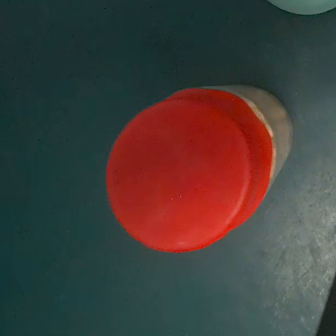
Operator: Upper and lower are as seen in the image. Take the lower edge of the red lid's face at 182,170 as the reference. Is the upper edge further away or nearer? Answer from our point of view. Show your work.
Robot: Normal (right, down, forward): (-0.37, 0.14, -0.92)
Result: nearer
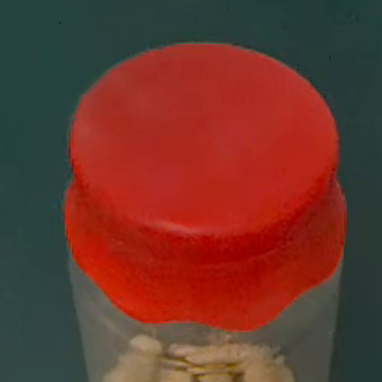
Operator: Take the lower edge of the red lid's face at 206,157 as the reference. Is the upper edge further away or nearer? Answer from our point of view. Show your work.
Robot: Normal (right, down, forward): (0.03, -0.69, -0.73)
Result: further away
